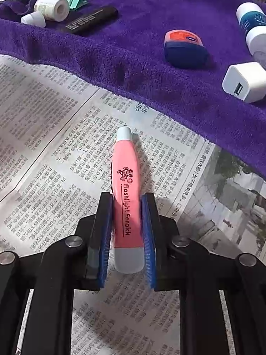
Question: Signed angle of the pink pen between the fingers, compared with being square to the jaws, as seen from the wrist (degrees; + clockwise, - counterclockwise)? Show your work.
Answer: Ends: upper (123, 126); lower (129, 273)
Axis, lower to upper (right, down, forward): x=-0.05, y=-0.95, z=0.31
Fingers: x=-0.03, y=-0.40, z=0.92
Result: -3

